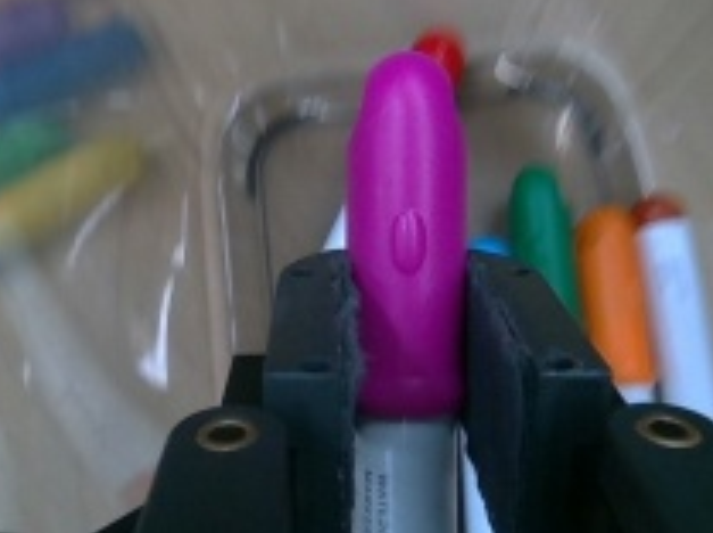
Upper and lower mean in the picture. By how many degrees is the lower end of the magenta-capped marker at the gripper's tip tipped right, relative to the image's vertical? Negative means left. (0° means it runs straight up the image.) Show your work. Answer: Ends: lower (409,415); upper (409,52)
Result: 0
